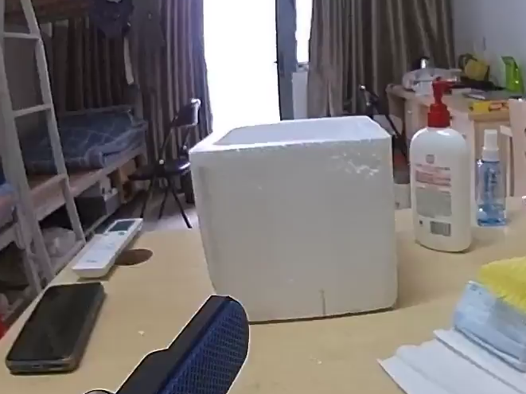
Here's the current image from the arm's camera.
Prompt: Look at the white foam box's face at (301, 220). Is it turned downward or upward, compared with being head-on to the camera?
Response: Down

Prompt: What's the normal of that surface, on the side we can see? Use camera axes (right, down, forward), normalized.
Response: [-0.08, 0.27, -0.96]

